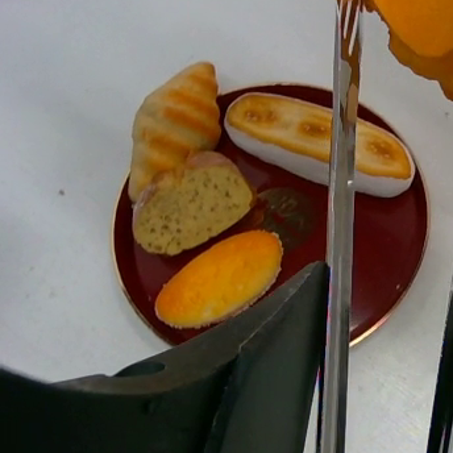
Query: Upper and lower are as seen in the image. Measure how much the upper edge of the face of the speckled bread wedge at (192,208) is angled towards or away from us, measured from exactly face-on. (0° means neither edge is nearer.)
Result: Towards by 5°.
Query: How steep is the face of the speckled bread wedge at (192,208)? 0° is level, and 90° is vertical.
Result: 33°.
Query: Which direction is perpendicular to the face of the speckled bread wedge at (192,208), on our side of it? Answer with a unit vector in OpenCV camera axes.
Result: x=0.01, y=0.13, z=-0.99
